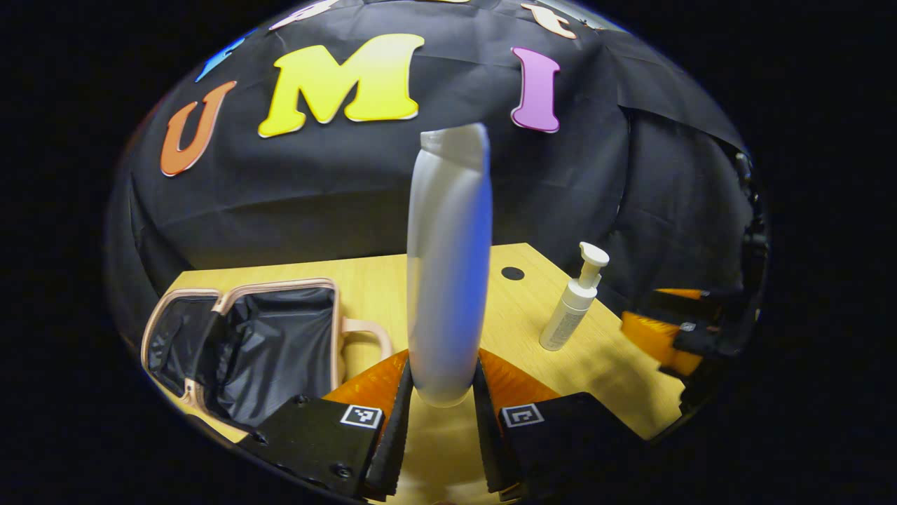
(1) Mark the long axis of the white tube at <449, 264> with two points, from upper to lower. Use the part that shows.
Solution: <456, 122> and <441, 406>
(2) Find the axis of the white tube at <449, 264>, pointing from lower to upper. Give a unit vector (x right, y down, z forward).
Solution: [0.04, -0.96, -0.26]
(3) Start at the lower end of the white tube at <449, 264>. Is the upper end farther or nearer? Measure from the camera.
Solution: Nearer
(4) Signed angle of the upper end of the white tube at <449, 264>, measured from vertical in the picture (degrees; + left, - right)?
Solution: -3
